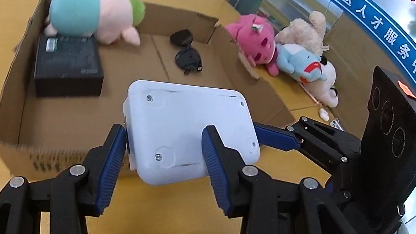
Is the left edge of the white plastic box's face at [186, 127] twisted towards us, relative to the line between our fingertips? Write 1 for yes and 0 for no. 1
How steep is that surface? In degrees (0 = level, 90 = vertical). 19 deg
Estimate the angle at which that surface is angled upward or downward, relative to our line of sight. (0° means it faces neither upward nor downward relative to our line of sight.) 17 deg upward
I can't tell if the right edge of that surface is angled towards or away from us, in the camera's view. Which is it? away from us
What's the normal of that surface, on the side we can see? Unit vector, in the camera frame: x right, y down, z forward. (0.61, -0.29, -0.74)
